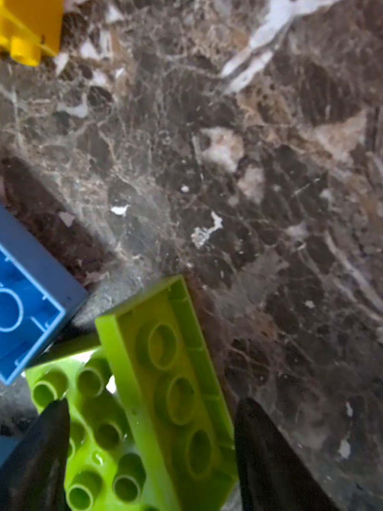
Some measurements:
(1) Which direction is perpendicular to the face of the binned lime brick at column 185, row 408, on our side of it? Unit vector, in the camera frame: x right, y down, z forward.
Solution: x=0.73, y=-0.19, z=-0.66
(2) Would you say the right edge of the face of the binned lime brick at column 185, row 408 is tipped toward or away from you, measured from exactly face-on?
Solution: away
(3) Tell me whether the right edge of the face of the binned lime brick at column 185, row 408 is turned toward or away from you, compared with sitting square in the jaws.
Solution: away
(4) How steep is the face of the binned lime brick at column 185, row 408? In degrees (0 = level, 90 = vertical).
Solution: 56 degrees
